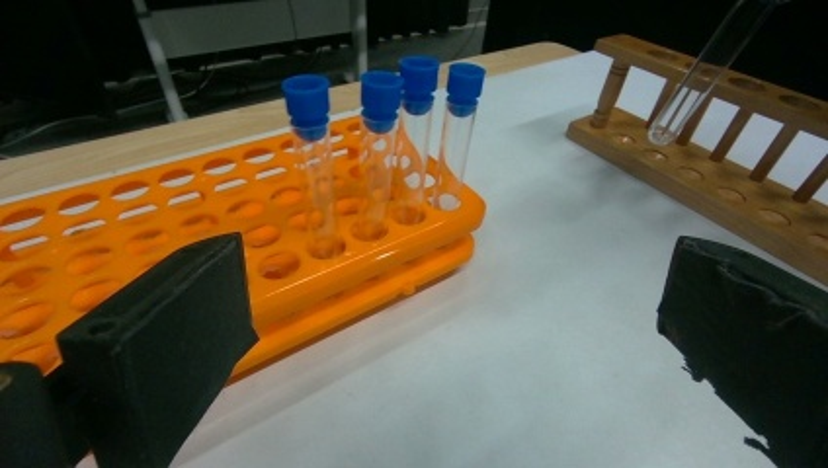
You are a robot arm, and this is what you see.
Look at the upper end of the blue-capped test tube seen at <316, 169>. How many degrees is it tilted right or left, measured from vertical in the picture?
6 degrees left.
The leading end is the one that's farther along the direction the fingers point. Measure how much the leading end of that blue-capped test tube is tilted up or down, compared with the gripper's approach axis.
65 degrees down.
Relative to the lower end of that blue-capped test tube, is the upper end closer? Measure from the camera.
Yes.
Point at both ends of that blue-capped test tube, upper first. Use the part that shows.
<306, 74> and <327, 258>
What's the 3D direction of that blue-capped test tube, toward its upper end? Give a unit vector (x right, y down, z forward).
[0.06, -0.73, -0.68]
